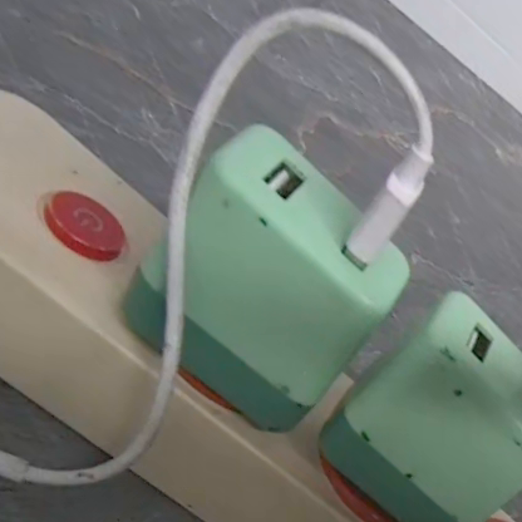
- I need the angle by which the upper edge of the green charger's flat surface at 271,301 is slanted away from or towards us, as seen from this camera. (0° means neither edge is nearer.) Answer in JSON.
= {"direction": "towards", "degrees": 27}
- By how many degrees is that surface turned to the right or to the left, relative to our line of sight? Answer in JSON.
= {"direction": "left", "degrees": 23}
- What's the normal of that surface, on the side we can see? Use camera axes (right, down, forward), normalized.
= (-0.36, 0.39, -0.85)
